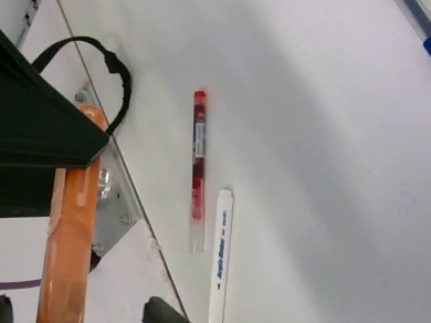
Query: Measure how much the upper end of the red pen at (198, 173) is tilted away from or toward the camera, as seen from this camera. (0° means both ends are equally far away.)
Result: away from the camera by 6 degrees
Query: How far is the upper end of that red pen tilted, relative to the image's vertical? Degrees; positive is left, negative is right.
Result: -1
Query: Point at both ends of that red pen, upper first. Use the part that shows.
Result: (199, 90) and (196, 251)
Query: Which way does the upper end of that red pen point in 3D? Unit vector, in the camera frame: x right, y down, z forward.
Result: x=0.00, y=-0.99, z=0.12
